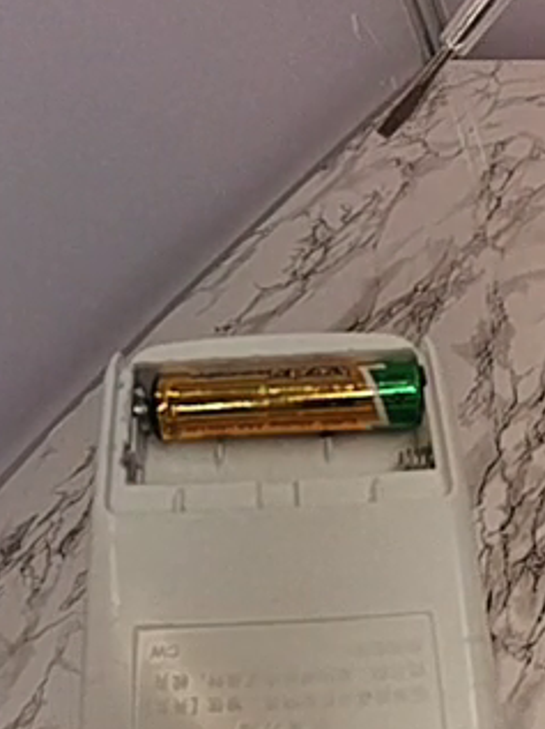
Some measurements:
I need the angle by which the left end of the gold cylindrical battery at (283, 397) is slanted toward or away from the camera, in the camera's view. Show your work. Ends: left (141, 406); right (424, 389)
Axis, right to left (right, down, forward): (-1.00, 0.06, 0.02)
Result: 1° away
